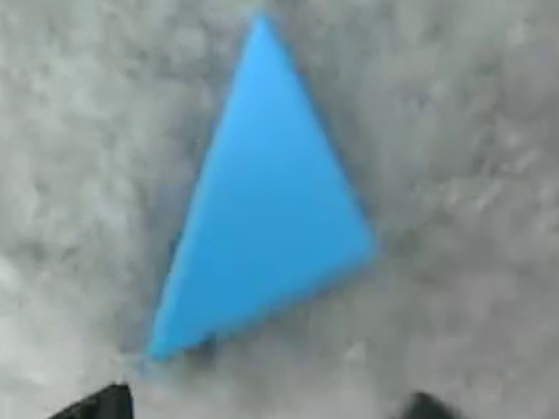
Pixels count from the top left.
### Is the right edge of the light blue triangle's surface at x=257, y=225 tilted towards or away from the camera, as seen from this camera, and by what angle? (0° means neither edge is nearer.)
away by 4 degrees

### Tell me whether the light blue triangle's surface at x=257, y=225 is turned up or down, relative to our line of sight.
down

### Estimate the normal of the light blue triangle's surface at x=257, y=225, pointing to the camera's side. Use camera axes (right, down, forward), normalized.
x=0.10, y=0.22, z=-0.97

